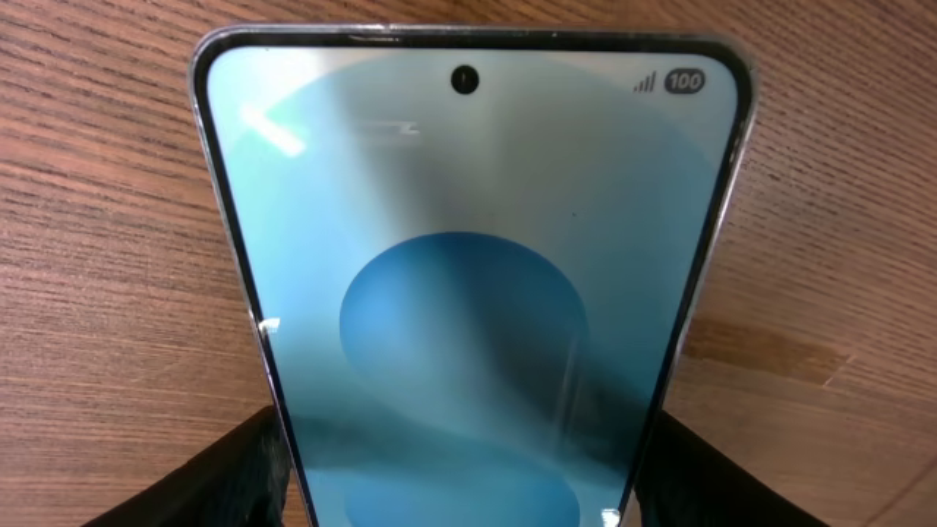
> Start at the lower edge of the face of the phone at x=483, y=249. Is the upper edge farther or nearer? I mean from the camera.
nearer
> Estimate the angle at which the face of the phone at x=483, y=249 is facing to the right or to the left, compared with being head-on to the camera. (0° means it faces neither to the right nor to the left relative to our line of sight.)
right by 4°
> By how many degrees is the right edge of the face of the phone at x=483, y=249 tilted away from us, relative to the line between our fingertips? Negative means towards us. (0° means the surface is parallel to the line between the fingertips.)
2
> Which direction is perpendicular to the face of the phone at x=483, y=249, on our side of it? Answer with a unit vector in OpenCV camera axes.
(0.03, 0.40, -0.92)
